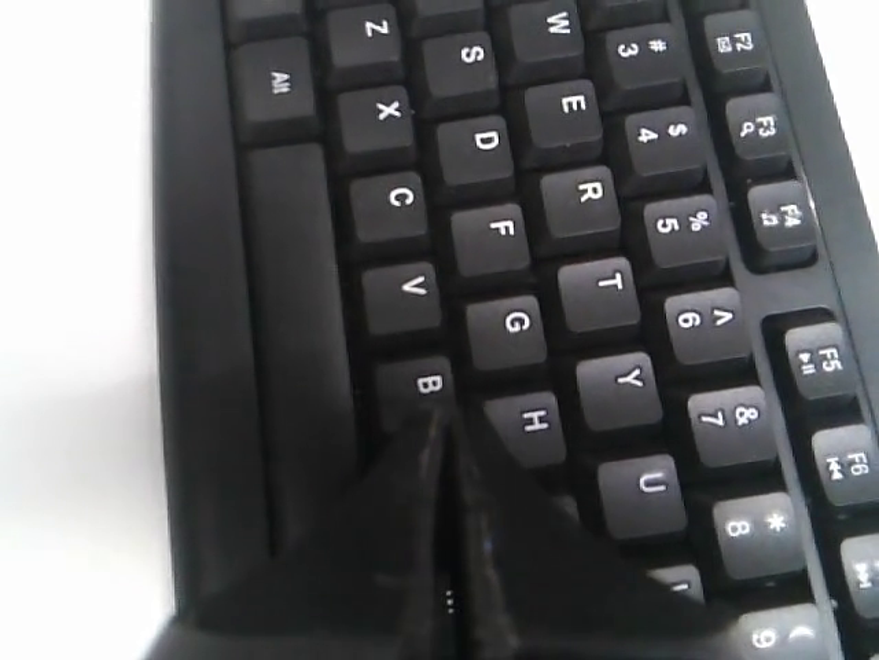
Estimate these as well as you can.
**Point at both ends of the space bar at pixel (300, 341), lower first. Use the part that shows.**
(316, 542) and (284, 145)

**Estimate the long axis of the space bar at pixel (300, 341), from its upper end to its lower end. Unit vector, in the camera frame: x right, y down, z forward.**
(0.12, 0.98, -0.15)

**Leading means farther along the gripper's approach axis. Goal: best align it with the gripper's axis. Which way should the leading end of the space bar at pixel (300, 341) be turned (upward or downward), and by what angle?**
Turn it down by 58 deg.

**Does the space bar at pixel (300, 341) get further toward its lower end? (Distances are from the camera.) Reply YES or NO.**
NO

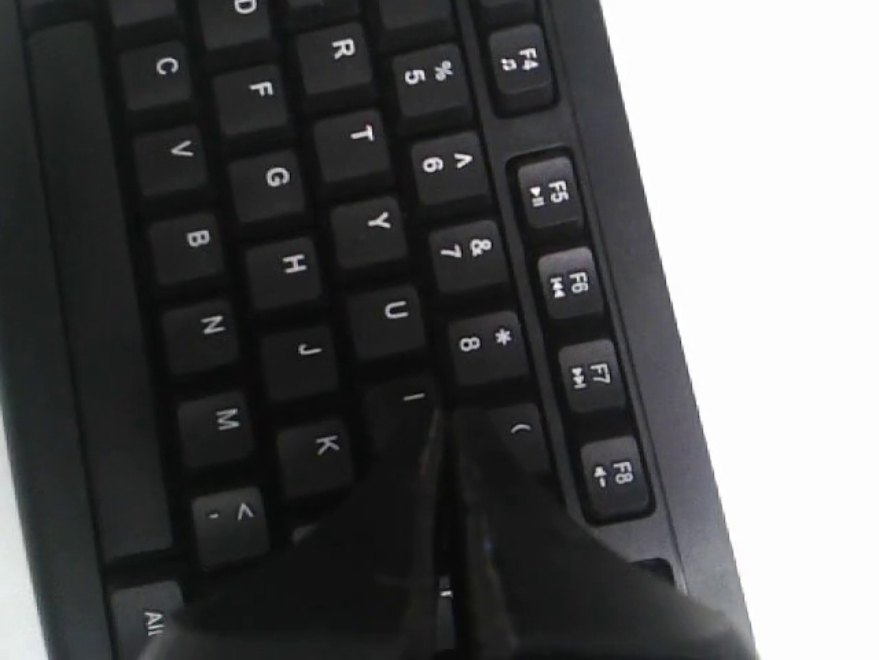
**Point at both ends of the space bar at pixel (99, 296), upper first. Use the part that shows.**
(59, 22) and (136, 556)

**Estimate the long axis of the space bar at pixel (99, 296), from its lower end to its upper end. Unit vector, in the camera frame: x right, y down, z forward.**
(-0.19, -0.98, 0.05)

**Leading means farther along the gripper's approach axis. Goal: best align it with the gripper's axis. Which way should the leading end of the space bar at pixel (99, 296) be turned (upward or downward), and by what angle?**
Turn it down by 64 deg.

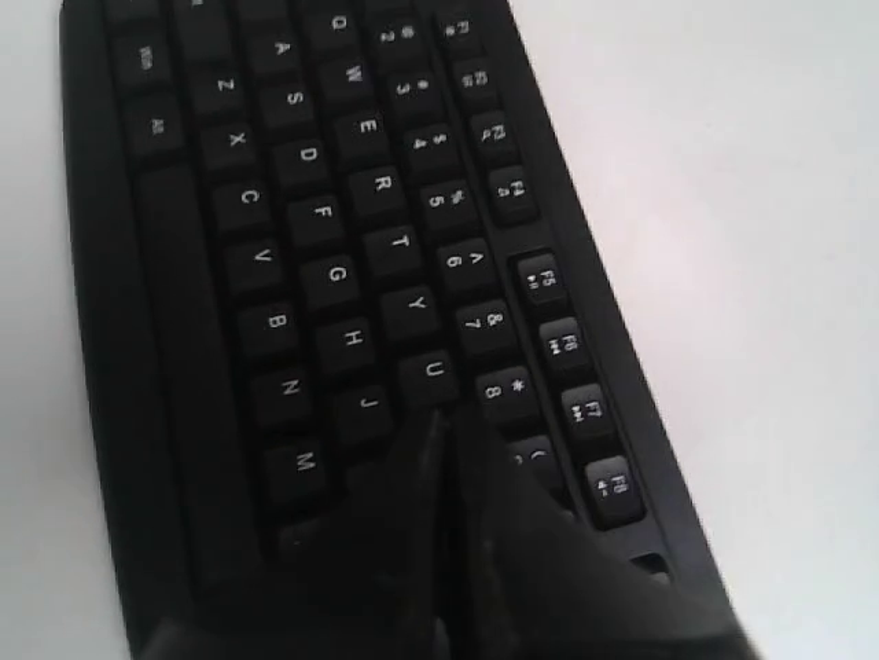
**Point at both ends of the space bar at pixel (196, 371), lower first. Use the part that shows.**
(232, 578) and (159, 168)

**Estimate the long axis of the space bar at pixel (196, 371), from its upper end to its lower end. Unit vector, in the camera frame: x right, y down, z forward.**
(0.27, 0.93, -0.23)

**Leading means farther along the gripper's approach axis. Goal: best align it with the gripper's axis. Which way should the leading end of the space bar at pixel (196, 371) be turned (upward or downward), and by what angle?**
Turn it down by 53 deg.

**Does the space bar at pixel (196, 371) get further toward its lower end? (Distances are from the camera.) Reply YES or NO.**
NO

